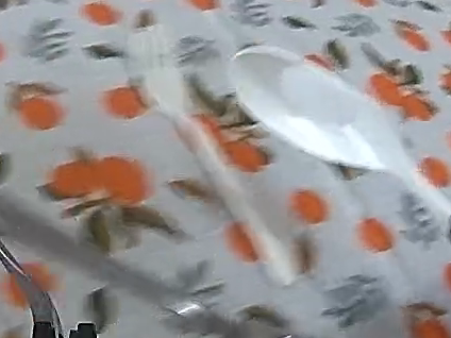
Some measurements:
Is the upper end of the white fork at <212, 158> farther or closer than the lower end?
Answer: farther
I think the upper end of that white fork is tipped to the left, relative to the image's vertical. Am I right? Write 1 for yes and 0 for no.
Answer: 1
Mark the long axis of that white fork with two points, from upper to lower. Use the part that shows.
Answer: <129, 34> and <290, 284>
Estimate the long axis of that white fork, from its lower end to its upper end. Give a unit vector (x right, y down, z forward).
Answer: (-0.49, -0.76, 0.43)
